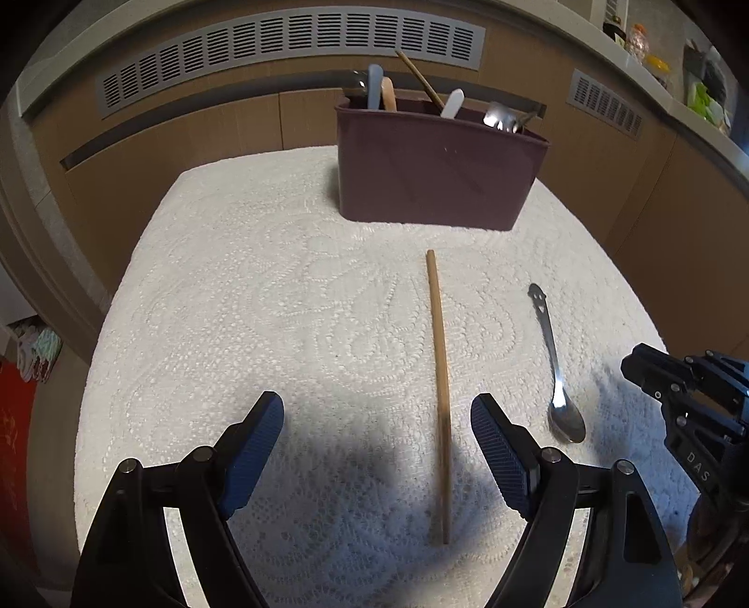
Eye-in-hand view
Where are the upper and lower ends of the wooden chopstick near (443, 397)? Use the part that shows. (429, 249) and (444, 544)
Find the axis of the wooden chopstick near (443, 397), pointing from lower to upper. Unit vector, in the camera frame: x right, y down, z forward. x=0.05, y=-0.79, z=0.61
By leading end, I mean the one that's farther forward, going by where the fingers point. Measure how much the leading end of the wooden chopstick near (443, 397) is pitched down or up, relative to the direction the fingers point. 39 degrees up
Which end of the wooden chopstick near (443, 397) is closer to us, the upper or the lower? The lower end
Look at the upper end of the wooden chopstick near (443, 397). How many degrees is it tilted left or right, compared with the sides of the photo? 3 degrees left
